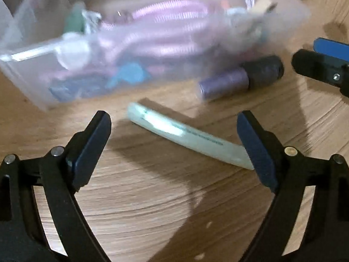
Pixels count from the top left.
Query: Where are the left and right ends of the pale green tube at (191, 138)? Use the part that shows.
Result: (127, 108) and (256, 162)
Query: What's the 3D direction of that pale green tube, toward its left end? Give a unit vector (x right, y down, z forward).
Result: x=-0.90, y=-0.41, z=0.11
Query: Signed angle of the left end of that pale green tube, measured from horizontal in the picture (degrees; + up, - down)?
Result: 23
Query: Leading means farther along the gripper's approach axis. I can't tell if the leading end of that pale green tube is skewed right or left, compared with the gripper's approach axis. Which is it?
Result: left
